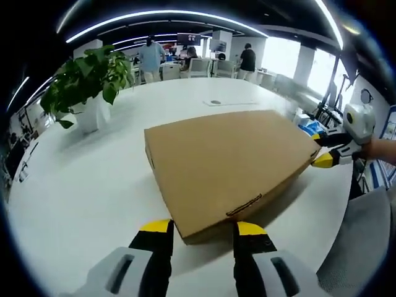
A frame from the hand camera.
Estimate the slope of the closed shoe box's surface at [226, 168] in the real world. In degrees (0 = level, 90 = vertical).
1°.

